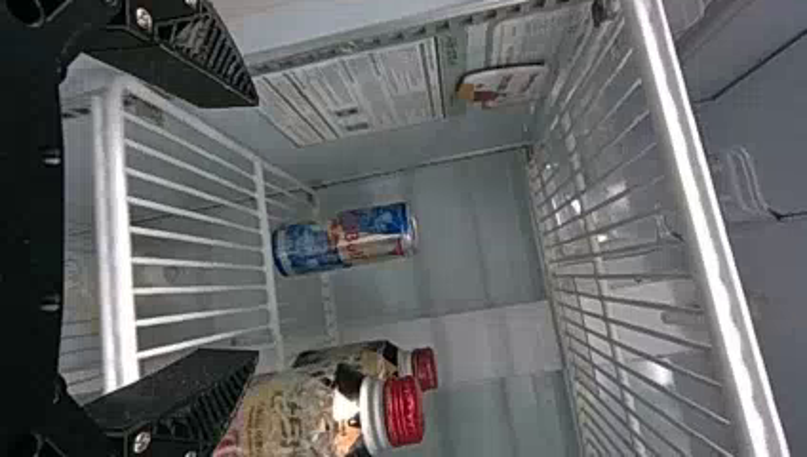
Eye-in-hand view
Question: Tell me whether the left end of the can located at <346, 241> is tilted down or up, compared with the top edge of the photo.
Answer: Down

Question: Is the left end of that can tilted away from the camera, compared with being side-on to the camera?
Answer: Yes

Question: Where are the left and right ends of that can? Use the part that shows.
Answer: <274, 258> and <415, 225>

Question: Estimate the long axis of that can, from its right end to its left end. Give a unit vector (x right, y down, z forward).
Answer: (-0.96, 0.23, 0.13)

